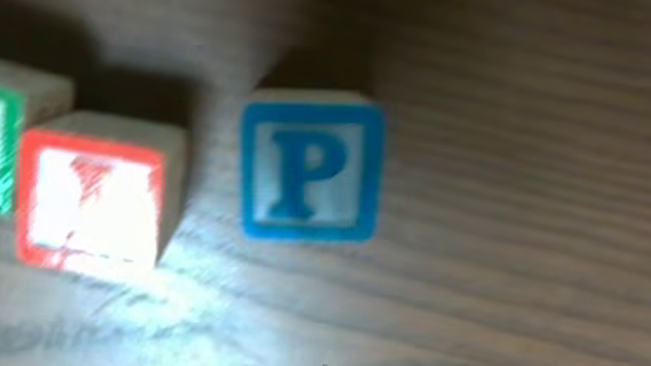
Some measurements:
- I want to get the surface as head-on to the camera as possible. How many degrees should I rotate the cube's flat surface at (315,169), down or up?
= turn it 13 deg up
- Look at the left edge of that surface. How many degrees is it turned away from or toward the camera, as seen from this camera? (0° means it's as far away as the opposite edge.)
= 3 deg toward
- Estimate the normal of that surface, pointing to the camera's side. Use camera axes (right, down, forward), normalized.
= [0.07, 0.24, -0.97]
